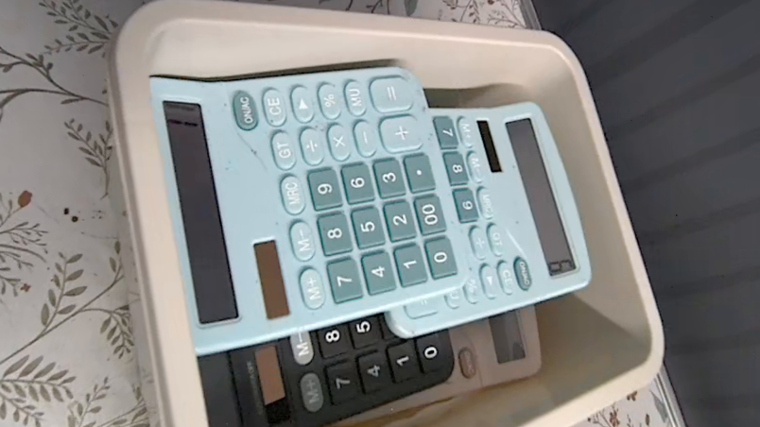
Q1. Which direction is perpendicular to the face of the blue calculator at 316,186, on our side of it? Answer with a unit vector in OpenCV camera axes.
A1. x=0.32, y=-0.28, z=-0.90

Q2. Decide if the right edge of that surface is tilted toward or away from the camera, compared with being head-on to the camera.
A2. away

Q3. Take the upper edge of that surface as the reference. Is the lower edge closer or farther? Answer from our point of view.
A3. closer

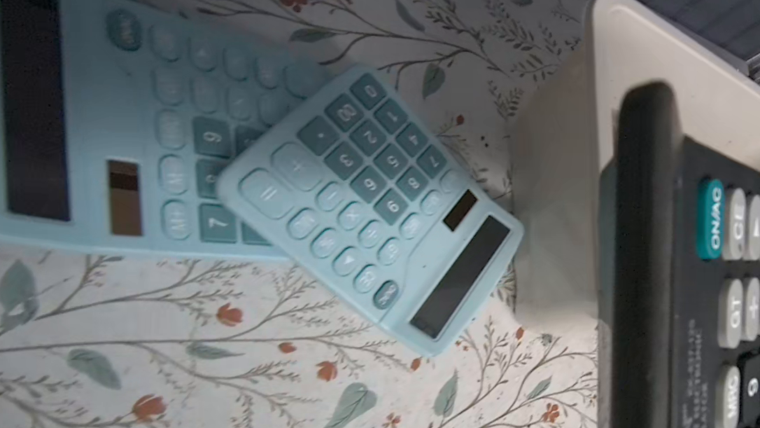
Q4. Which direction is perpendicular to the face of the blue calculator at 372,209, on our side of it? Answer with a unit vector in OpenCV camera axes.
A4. x=0.36, y=-0.21, z=-0.91

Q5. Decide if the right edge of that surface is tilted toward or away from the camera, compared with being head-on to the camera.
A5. away

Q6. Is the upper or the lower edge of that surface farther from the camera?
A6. upper

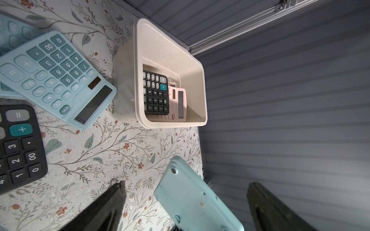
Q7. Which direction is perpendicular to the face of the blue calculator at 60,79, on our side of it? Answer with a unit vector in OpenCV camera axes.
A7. x=0.86, y=-0.04, z=-0.51

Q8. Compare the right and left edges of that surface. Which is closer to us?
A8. left

